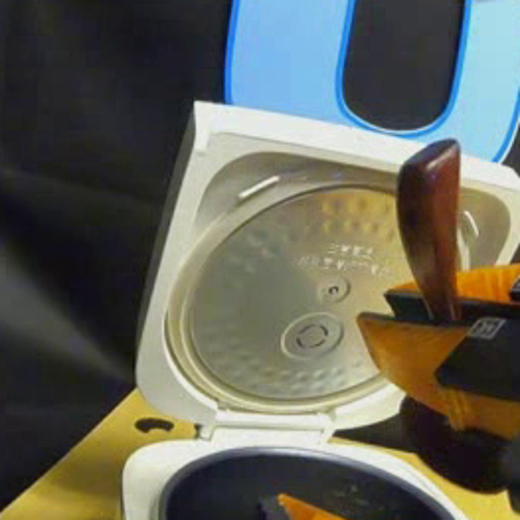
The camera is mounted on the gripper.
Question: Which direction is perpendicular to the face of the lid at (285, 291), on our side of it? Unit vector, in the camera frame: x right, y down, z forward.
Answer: (0.22, 0.55, -0.81)

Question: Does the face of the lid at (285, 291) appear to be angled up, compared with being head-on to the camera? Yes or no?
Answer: no

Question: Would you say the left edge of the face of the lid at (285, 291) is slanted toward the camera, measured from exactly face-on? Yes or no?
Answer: yes

